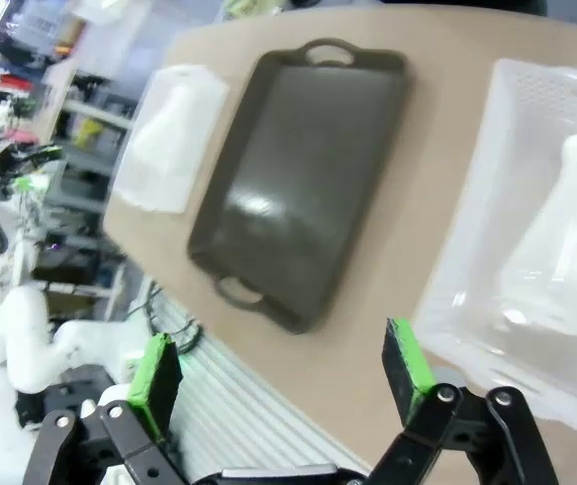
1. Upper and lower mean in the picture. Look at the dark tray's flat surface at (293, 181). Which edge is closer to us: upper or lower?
The lower edge.
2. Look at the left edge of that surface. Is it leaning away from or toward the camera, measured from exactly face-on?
Away from the camera.
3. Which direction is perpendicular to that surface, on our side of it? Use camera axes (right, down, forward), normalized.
(-0.61, -0.15, -0.77)
